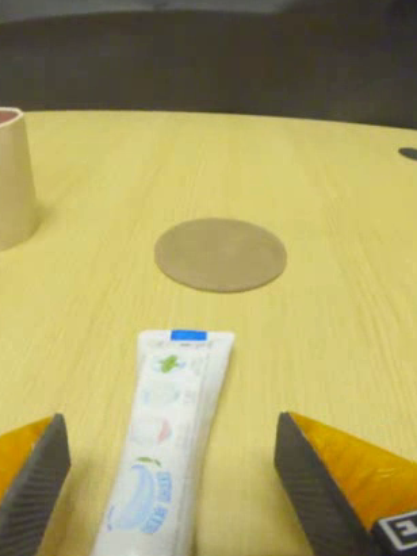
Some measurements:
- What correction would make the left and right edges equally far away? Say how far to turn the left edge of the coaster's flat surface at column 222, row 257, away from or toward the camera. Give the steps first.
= Normal (right, down, forward): [0.04, -0.78, -0.63]
Result: Turn it 5° away from the camera
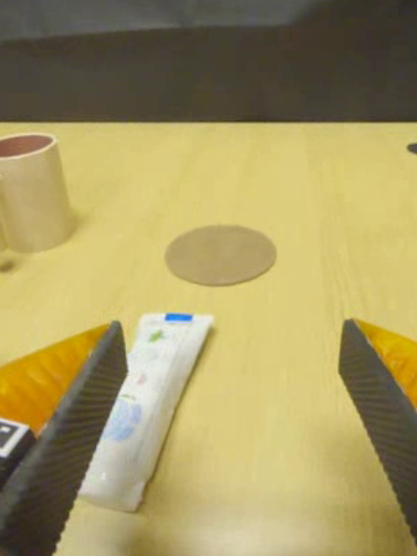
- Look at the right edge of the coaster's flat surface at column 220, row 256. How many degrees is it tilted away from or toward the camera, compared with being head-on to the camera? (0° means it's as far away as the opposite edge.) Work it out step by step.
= Normal (right, down, forward): [-0.08, -0.76, -0.64]
Result: 6° toward
